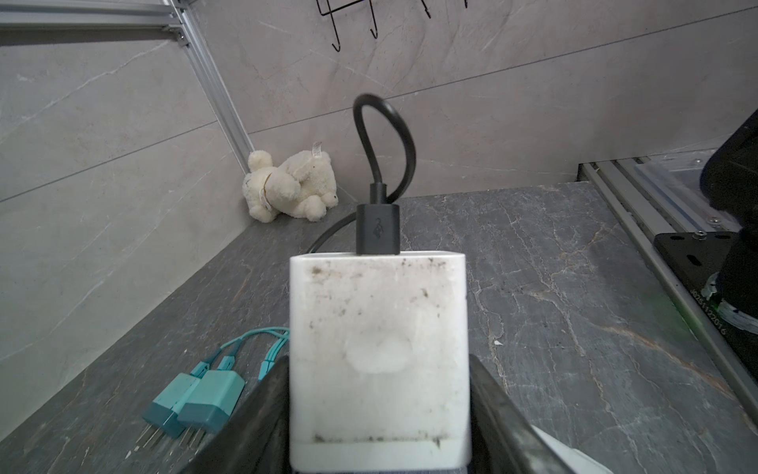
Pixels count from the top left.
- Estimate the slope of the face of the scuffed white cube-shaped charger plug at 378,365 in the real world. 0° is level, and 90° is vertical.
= 58 deg
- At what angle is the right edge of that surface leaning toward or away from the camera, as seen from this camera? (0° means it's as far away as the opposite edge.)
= 1 deg away
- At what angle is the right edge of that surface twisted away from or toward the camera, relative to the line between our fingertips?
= 0 deg
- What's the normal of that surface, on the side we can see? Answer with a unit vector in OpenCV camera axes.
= [0.01, -0.01, -1.00]
